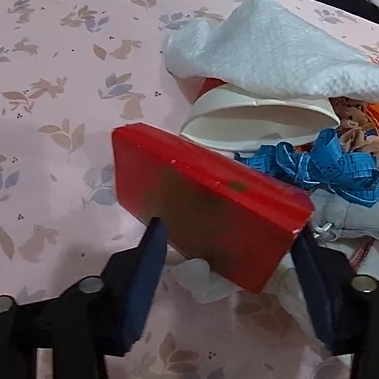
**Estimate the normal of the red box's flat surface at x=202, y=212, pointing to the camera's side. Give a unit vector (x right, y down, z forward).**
x=-0.63, y=0.47, z=-0.62

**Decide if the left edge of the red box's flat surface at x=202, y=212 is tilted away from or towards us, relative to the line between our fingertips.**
Away.

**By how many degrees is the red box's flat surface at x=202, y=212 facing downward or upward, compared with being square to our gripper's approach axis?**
11 deg down.

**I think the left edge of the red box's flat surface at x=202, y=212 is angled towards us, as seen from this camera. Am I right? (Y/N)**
N

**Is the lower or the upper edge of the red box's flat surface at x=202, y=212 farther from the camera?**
Lower.

